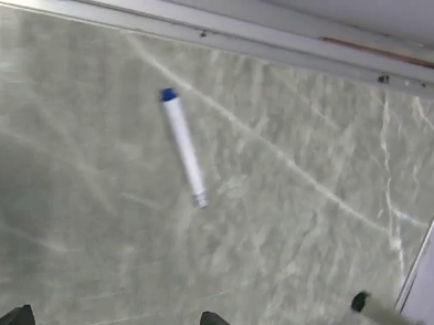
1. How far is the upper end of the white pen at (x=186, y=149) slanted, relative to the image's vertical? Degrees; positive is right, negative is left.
-17
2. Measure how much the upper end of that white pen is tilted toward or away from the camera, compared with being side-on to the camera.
24 degrees toward the camera
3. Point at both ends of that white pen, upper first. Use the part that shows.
(x=167, y=88) and (x=204, y=207)
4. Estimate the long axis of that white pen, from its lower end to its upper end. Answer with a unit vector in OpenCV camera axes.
[-0.25, -0.86, -0.44]
